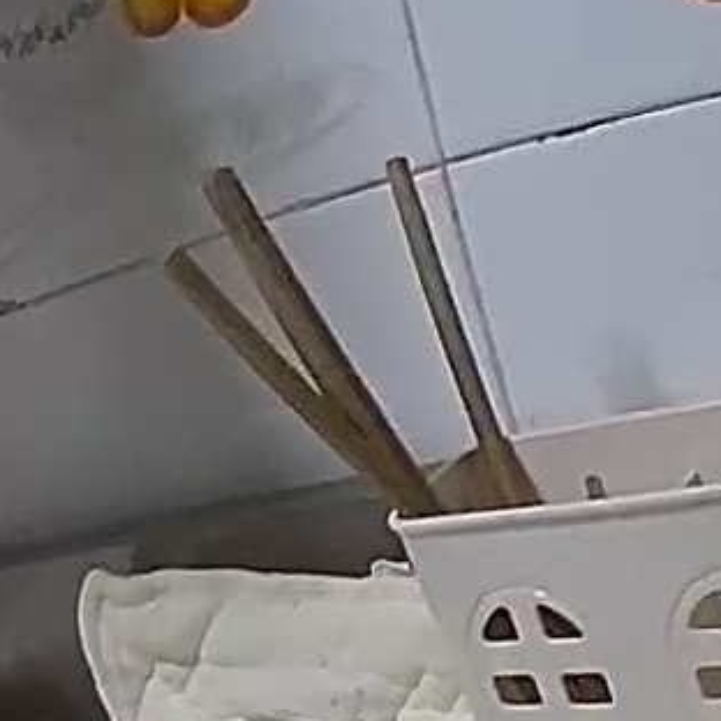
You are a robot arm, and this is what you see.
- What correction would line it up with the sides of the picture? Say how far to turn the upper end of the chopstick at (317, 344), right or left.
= turn it 32° right
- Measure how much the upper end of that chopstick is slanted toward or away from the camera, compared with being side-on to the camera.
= 1° toward
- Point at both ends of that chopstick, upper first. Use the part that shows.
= (211, 171) and (430, 515)
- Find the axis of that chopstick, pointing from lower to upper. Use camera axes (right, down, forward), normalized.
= (-0.55, -0.83, -0.04)
